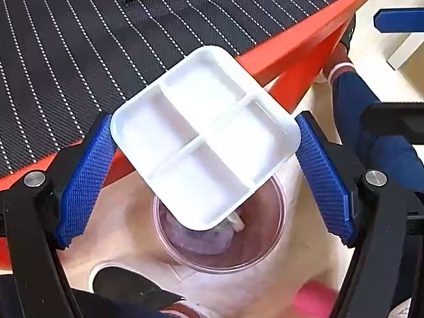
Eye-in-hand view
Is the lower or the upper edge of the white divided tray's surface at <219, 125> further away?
upper
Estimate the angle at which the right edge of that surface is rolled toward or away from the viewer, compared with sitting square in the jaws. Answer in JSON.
{"direction": "away", "degrees": 4}
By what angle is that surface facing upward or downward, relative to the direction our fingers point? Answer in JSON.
{"direction": "up", "degrees": 43}
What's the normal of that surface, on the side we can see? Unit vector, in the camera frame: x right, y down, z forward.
[0.10, -0.11, -0.99]
